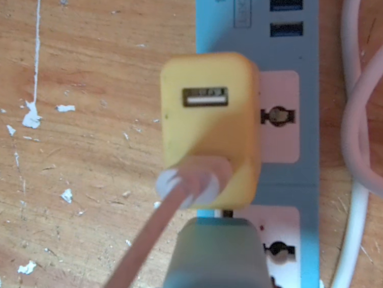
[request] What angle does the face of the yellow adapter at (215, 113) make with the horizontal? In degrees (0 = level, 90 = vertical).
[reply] 7°
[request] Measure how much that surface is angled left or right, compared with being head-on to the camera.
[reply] 3° left
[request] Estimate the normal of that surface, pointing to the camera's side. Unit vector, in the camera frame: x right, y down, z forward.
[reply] [-0.11, 0.14, -0.98]
